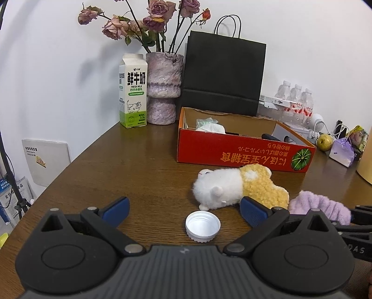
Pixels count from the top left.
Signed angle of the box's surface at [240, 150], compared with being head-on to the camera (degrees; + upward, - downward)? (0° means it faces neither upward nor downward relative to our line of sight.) -29
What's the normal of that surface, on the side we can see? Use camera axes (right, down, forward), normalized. x=-0.01, y=0.46, z=-0.89
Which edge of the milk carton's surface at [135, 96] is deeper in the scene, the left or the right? Right
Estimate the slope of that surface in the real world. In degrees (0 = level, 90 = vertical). 89 degrees
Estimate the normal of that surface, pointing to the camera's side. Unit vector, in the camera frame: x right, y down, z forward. x=0.59, y=0.37, z=-0.72
